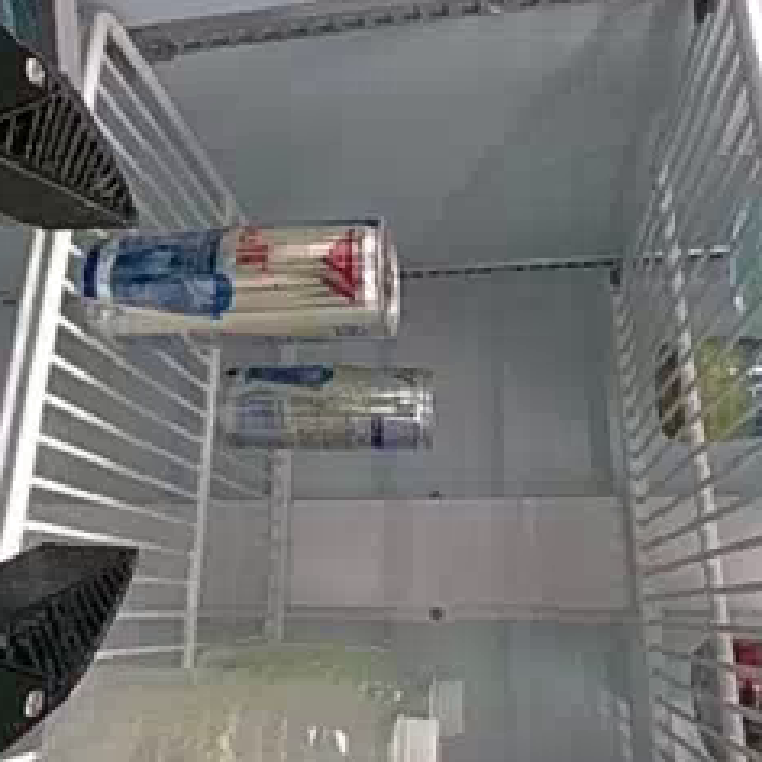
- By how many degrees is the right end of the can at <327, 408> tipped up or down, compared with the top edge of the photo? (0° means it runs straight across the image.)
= Down by 4°.
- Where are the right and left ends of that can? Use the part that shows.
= <431, 415> and <222, 400>
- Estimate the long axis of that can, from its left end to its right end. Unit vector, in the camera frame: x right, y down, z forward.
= x=1.00, y=0.07, z=-0.02
